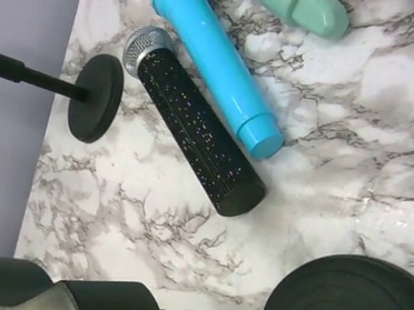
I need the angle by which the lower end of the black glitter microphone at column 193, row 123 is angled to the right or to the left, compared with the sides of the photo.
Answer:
Right by 32 degrees
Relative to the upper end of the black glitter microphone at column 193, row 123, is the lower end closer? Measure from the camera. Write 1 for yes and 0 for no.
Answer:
1
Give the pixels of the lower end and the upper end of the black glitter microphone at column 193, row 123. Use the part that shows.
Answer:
column 248, row 211 and column 135, row 31
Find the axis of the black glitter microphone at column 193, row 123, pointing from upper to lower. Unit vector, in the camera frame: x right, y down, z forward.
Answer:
[0.42, 0.67, -0.62]
